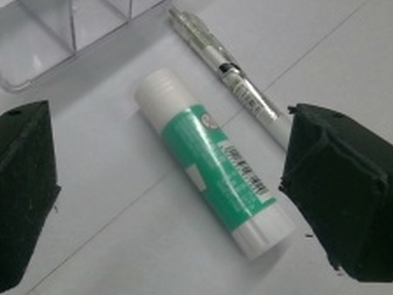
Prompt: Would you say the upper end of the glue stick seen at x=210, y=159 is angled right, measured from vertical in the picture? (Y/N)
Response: N

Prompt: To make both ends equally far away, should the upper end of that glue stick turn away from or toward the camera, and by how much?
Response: turn it toward the camera by 16°

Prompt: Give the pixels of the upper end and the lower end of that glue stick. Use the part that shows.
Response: x=148, y=76 and x=275, y=245

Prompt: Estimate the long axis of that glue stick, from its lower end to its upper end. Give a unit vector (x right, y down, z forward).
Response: x=-0.57, y=-0.77, z=0.30

